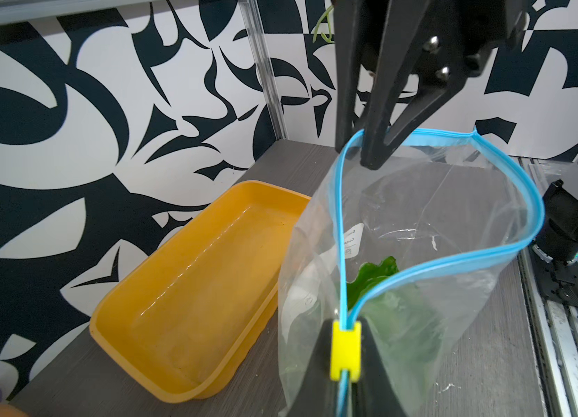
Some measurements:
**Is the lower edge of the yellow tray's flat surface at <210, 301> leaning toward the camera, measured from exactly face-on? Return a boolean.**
True

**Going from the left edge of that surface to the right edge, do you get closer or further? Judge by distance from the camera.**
Closer.

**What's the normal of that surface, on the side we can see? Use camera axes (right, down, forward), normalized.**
[-0.17, -0.71, -0.69]

